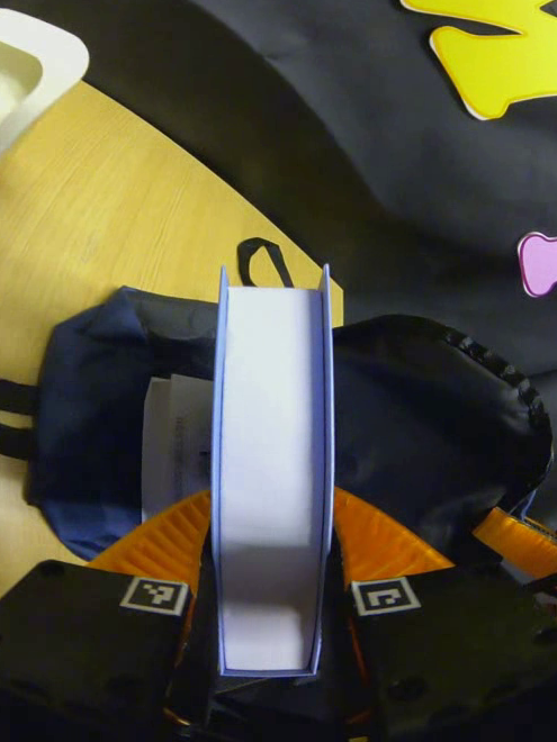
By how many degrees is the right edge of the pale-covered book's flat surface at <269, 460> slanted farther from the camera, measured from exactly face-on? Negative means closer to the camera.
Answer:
-1
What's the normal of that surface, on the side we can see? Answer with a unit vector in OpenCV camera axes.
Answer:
x=0.00, y=-0.15, z=-0.99
